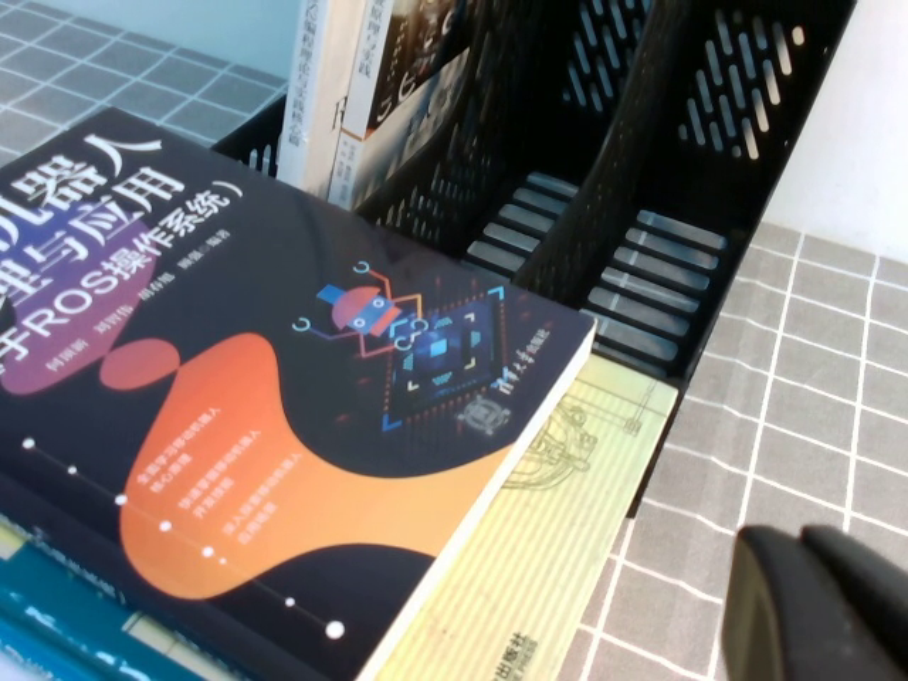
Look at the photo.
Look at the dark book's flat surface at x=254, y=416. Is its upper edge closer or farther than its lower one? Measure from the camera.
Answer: farther
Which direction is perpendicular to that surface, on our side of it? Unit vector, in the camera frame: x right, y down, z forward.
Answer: (0.09, -0.69, -0.72)
